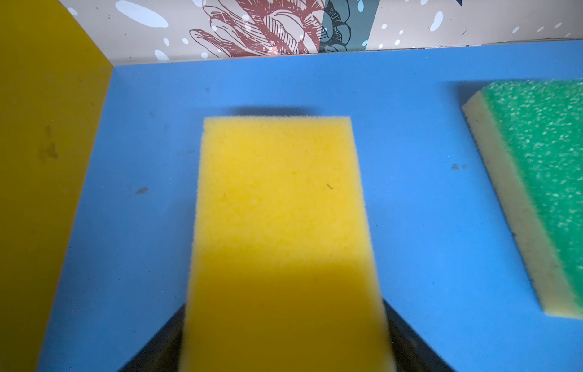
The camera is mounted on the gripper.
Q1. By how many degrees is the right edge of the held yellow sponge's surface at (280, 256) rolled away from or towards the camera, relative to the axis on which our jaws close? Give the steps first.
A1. Normal (right, down, forward): [0.07, -0.35, -0.94]
Line between the fingertips: [1.00, 0.00, 0.05]
Result: away by 2°

